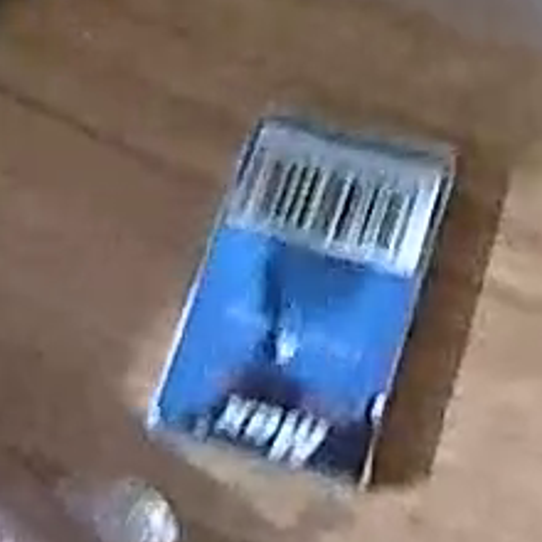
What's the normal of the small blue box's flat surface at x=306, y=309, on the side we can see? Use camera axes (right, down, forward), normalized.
[-0.11, -0.22, -0.97]

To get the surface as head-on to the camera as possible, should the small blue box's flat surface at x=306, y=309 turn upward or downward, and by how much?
turn it down by 11 degrees

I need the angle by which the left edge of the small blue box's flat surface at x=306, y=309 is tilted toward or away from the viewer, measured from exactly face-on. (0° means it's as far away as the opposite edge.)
away by 5 degrees

